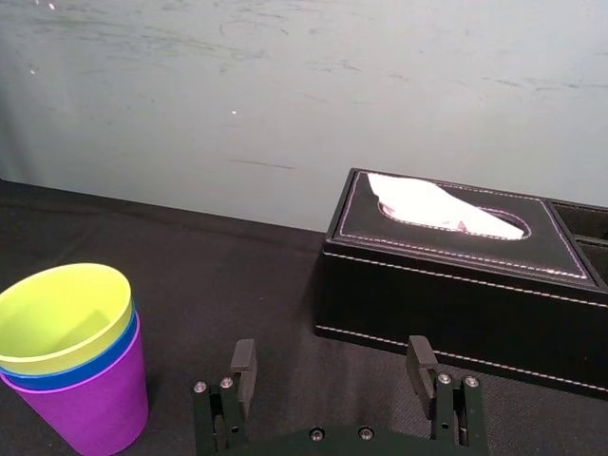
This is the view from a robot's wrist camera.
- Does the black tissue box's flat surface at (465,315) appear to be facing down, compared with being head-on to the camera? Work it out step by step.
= Normal (right, down, forward): (-0.24, 0.53, -0.81)
Result: yes
